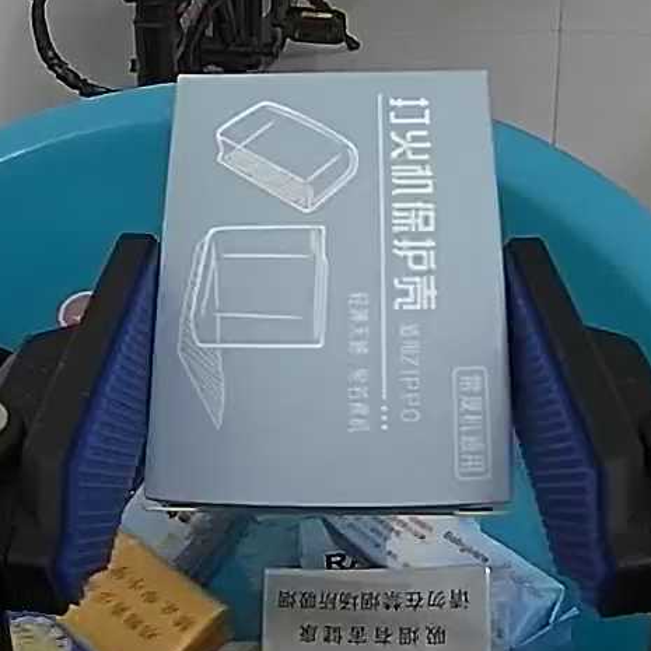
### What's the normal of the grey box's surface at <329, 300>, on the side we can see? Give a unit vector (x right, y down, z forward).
x=-0.08, y=-0.23, z=-0.97

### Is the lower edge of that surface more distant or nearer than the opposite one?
nearer

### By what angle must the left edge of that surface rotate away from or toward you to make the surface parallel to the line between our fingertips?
turn it 5 degrees toward me

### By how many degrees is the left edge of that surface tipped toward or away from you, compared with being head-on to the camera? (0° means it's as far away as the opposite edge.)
4 degrees away

